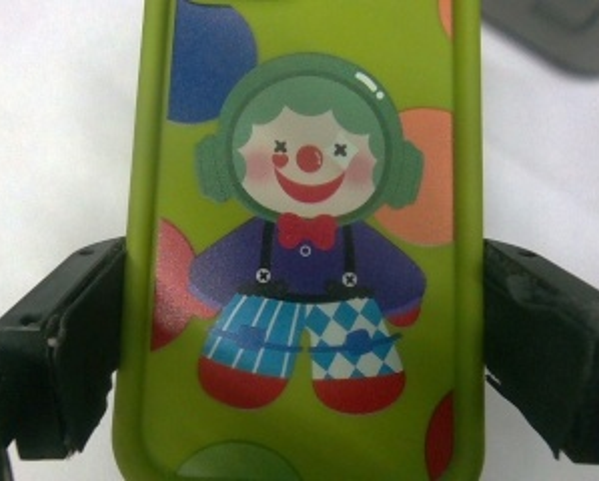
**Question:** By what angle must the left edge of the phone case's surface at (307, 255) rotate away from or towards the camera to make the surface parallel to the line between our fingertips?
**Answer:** turn it 1 degree towards the camera

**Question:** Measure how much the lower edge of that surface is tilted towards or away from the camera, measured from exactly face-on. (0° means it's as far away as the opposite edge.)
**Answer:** 3 degrees towards

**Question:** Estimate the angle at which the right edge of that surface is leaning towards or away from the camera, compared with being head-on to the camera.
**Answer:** 6 degrees away

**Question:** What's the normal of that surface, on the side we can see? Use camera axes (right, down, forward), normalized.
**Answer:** [0.09, -0.09, -0.99]

